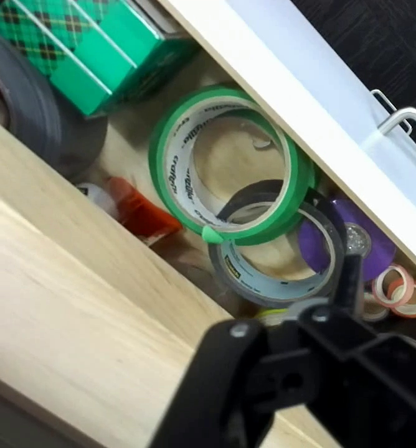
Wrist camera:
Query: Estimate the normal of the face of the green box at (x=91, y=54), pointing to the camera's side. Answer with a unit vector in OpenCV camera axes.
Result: x=-0.38, y=0.40, z=-0.83
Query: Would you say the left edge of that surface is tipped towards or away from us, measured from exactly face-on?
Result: Away
